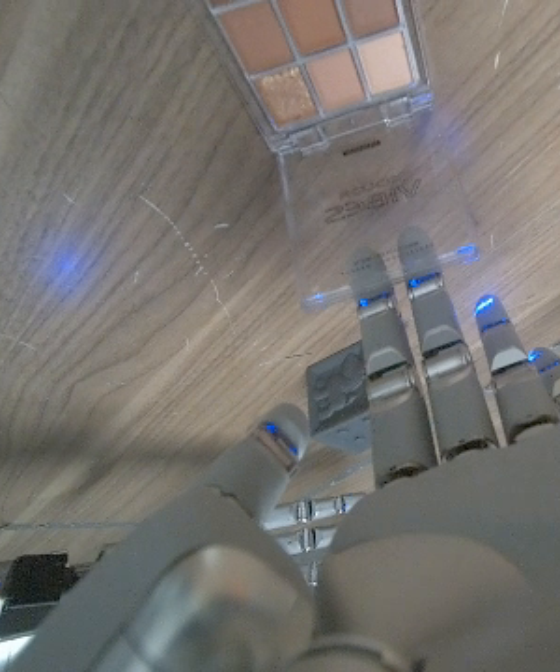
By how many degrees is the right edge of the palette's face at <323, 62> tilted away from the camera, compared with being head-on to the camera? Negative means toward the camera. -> 2
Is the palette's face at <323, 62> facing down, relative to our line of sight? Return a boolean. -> True
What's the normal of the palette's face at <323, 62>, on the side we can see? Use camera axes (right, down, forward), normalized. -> (0.02, 0.81, -0.59)
